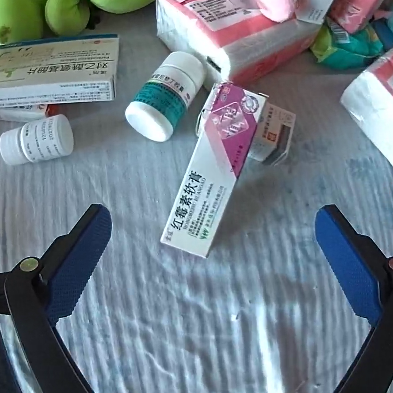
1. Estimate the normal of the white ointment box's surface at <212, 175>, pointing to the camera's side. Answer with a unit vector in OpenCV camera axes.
x=-0.03, y=0.15, z=-0.99
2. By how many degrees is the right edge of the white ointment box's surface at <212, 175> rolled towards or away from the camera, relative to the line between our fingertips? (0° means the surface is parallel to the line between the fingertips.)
Away by 1°.
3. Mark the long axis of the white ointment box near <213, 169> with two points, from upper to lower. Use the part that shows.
<241, 87> and <183, 251>
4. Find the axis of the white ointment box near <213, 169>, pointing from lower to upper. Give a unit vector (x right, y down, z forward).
x=0.33, y=-0.93, z=-0.16
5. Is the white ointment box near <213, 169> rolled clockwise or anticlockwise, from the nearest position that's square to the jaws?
Clockwise.
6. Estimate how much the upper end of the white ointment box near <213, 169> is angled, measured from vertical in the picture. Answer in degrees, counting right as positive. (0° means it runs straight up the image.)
19
